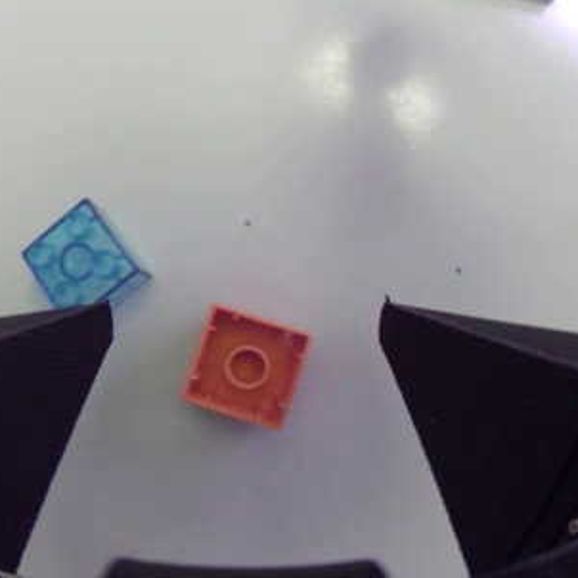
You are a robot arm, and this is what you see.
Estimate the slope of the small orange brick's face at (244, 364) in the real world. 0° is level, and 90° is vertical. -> 5°.
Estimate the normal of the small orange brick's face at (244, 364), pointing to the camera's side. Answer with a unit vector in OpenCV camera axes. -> (0.04, 0.02, -1.00)
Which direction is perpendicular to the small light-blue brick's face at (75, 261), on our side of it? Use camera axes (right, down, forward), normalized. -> (0.10, -0.08, -0.99)
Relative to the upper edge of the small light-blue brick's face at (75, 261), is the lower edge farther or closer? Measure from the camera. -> Closer.
